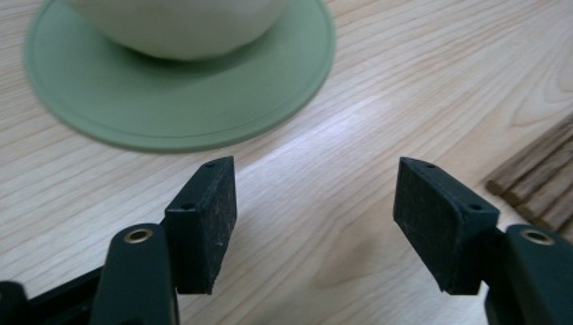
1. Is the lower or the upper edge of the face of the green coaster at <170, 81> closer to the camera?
Lower
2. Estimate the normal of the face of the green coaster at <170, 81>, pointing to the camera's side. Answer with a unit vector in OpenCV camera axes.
(0.07, -0.46, -0.88)
